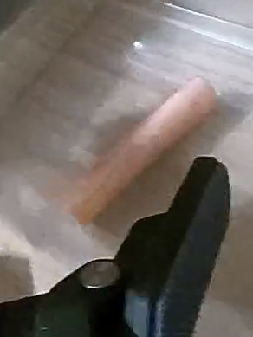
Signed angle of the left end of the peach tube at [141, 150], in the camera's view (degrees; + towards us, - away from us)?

-1

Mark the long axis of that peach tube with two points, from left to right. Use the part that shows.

[69, 213] and [213, 88]

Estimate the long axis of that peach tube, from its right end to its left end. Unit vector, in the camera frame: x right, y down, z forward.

(-0.76, 0.65, 0.07)

